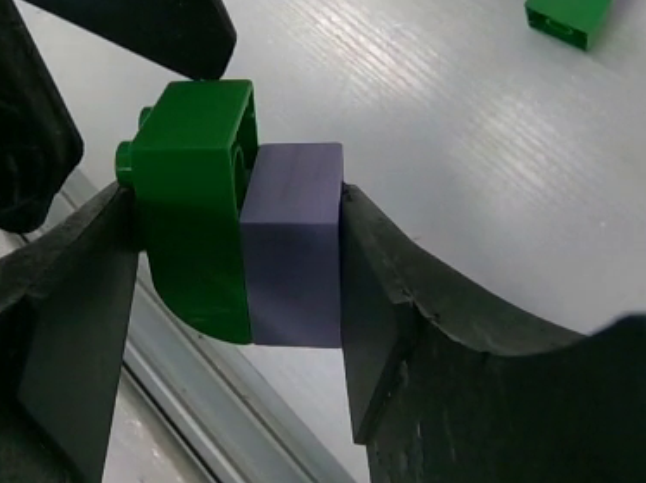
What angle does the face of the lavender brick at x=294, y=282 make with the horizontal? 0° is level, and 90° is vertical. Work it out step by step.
Normal (right, down, forward): x=-0.09, y=0.56, z=-0.82
Up: x=-0.33, y=-0.01, z=-0.94
Result: 37°.
